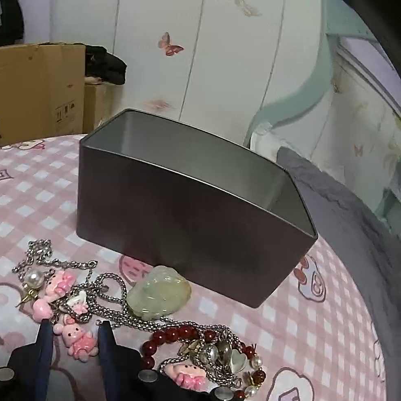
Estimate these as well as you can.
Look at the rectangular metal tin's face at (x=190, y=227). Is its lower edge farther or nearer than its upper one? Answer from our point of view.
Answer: Farther.
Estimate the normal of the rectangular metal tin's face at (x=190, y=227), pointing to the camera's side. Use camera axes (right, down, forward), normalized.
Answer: (-0.08, 0.50, -0.86)
